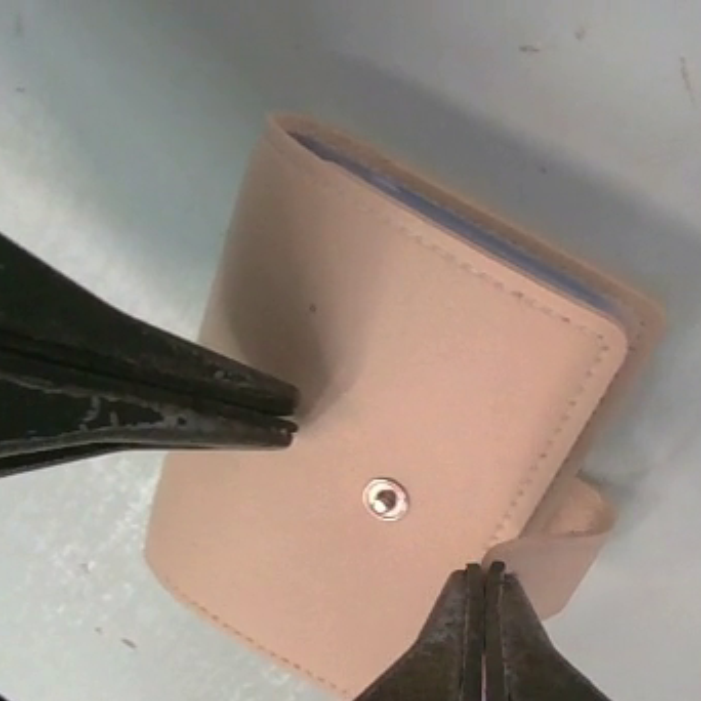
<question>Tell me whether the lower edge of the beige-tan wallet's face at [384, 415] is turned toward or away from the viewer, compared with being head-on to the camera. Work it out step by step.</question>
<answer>Normal (right, down, forward): [-0.43, 0.30, -0.86]
Result: Away from the viewer.</answer>
